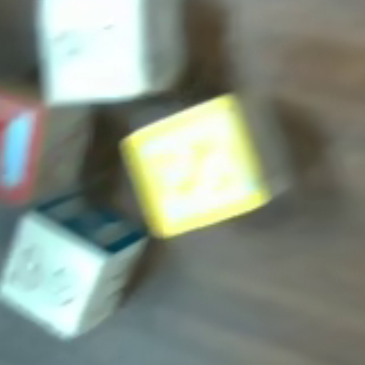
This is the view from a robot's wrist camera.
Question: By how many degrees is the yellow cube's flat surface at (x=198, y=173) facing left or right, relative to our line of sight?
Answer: 20 degrees left

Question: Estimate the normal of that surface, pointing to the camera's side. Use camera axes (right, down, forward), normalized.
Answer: x=-0.35, y=0.20, z=-0.91

